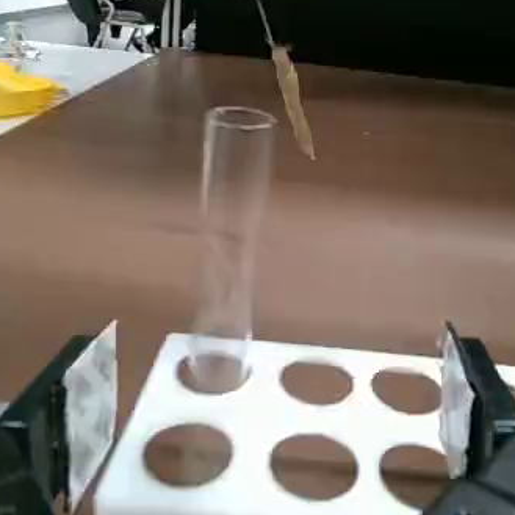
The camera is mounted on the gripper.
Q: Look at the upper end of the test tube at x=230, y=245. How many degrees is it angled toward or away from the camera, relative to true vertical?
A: 3 degrees away from the camera
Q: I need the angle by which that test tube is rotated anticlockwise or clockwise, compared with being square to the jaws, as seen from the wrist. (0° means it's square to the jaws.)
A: 7 degrees clockwise
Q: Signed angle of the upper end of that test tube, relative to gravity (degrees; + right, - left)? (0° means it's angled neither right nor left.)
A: 0
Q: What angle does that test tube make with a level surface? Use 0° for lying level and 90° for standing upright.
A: 87 degrees
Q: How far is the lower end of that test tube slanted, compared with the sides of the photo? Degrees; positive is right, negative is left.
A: -4
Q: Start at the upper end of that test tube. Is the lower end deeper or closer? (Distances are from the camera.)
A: deeper
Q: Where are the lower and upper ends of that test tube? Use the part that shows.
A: x=219, y=392 and x=241, y=107
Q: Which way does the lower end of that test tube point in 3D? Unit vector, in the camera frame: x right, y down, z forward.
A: [-0.08, 0.91, 0.41]
